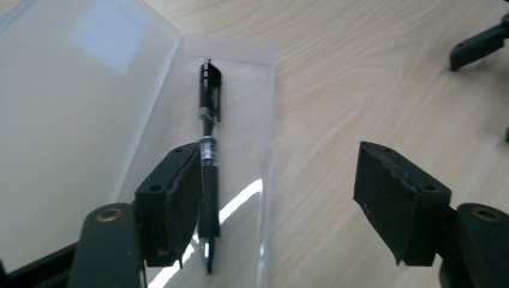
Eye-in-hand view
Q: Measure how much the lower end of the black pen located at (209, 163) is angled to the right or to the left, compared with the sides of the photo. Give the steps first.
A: Ends: lower (208, 274); upper (210, 59)
Result: 0 degrees
